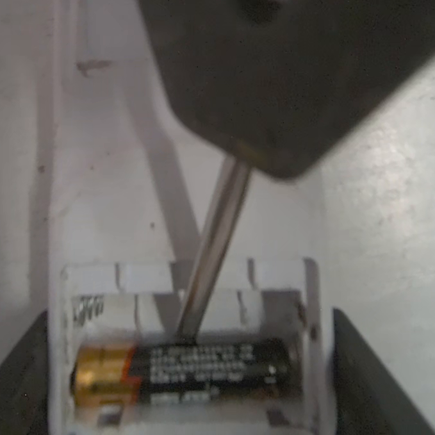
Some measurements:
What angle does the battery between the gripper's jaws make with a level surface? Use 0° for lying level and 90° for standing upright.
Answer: 0°
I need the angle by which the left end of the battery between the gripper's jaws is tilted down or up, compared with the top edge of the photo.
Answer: 2° down
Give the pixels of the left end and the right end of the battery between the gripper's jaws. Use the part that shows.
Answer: column 70, row 378 and column 296, row 369
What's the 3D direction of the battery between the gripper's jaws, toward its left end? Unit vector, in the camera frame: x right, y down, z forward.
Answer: (-0.99, 0.05, -0.09)
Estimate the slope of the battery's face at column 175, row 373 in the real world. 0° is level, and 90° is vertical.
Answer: 11°
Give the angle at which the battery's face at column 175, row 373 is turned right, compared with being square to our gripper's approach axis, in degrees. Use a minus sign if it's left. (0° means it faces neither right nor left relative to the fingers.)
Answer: 0
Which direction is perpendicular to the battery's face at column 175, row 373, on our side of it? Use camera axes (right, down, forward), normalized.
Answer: (0.08, -0.03, -1.00)
